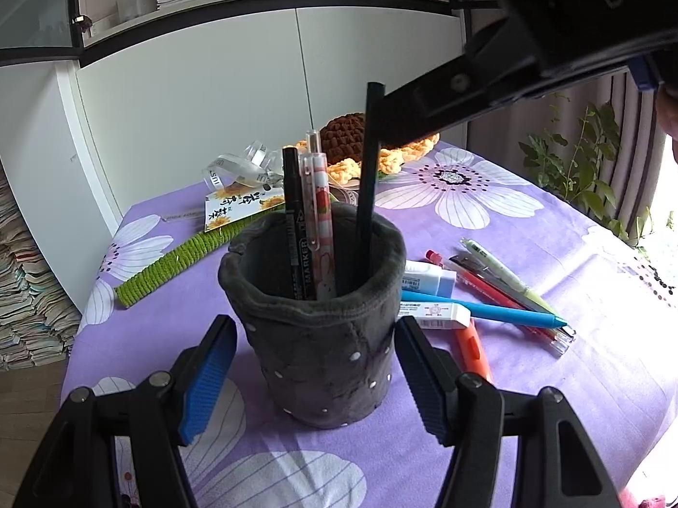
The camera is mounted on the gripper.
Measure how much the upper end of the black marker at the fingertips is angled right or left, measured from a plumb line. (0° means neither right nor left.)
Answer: 5° right
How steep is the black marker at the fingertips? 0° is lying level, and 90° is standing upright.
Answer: 58°
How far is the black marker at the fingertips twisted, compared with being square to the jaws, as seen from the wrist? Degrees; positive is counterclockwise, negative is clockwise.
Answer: 6
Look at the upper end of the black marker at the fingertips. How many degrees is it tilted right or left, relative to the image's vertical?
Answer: 6° left
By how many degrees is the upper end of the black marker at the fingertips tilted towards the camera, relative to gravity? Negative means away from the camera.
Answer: -32
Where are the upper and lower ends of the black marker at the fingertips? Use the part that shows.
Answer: (288, 146) and (304, 300)
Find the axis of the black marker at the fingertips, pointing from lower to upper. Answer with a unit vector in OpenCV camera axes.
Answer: [-0.10, -0.99, -0.09]
